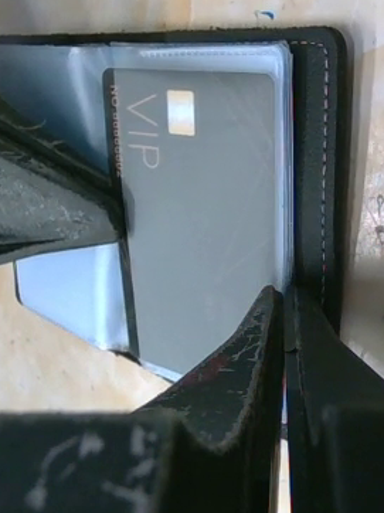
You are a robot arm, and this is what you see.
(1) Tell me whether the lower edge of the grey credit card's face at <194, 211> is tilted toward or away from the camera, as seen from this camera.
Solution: Away from the camera
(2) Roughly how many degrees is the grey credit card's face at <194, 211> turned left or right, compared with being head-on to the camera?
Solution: Left by 46°
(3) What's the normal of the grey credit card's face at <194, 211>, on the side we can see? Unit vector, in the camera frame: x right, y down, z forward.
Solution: (-0.70, 0.24, -0.67)
